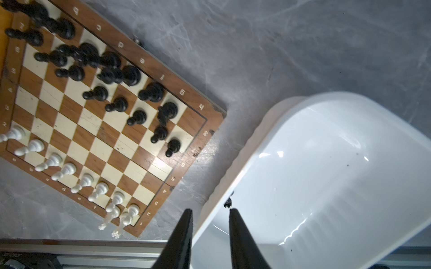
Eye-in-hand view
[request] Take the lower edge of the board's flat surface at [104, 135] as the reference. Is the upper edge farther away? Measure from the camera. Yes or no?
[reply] No.
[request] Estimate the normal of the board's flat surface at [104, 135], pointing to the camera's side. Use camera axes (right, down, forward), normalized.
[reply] (-0.06, 0.35, -0.94)
